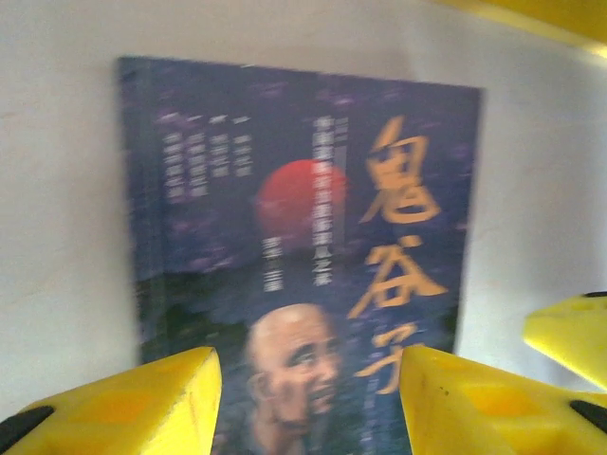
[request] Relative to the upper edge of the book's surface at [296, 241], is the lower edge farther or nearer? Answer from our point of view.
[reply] Farther
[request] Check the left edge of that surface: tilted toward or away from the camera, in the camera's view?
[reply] Toward
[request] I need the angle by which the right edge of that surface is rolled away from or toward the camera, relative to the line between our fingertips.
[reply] Away by 23°
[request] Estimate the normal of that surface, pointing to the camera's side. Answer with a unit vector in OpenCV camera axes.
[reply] [0.38, 0.13, -0.92]
